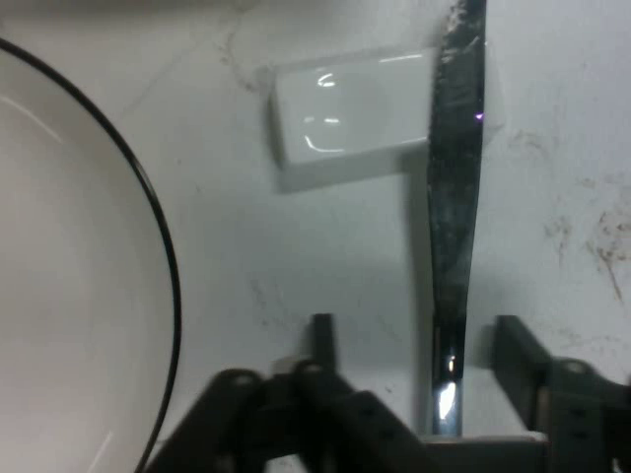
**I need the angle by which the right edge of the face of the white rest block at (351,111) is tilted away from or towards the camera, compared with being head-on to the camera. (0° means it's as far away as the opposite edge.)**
8 deg away

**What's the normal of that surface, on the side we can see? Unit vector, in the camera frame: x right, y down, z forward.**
x=0.07, y=-0.06, z=-1.00

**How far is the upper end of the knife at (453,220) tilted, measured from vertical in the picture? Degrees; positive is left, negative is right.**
-2

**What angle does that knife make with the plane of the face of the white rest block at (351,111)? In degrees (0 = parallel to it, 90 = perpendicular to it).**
8 deg

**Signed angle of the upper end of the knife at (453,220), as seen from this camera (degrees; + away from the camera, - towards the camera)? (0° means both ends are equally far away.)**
-3

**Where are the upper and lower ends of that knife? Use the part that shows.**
(463,0) and (445,435)

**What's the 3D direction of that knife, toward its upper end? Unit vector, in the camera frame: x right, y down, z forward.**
x=0.02, y=-1.00, z=-0.07

